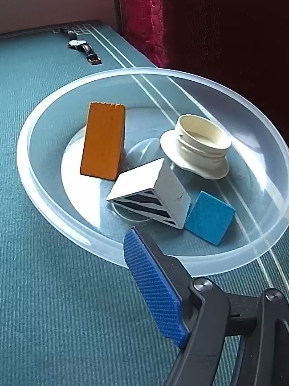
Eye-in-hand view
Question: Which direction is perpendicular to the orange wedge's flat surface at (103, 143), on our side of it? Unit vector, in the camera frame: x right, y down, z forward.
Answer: x=0.00, y=0.07, z=-1.00

